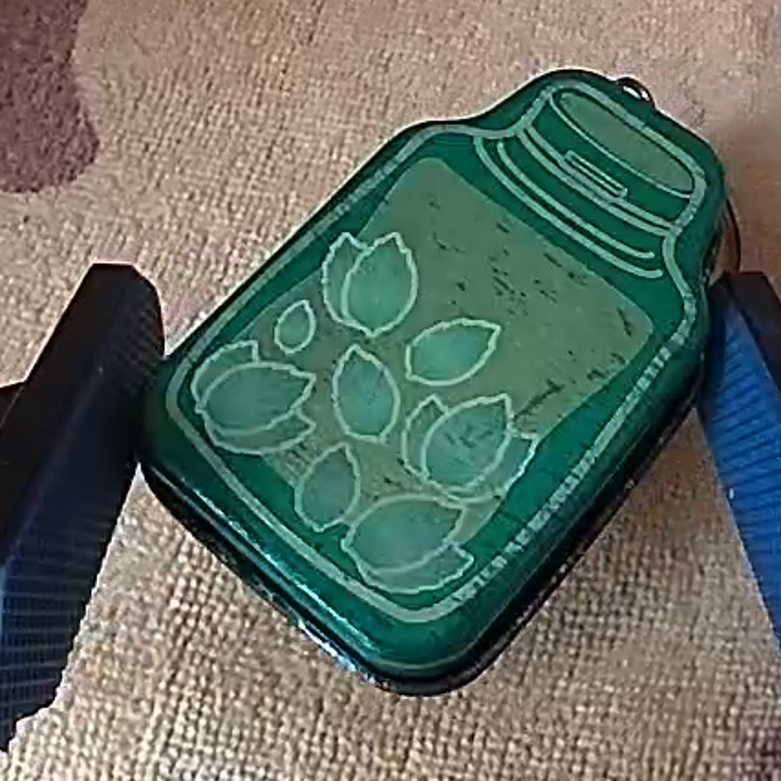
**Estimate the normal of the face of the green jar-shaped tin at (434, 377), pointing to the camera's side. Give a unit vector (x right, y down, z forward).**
x=-0.01, y=-0.31, z=-0.95

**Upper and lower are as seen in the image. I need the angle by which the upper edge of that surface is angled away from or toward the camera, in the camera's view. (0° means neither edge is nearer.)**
away by 19 degrees

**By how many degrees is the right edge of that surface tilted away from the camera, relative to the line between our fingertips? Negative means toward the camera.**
0

